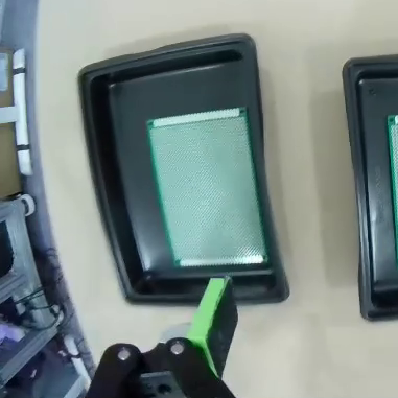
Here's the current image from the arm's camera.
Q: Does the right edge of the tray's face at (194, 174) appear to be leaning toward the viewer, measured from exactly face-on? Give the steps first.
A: Normal (right, down, forward): (-0.31, 0.29, -0.91)
Result: Yes
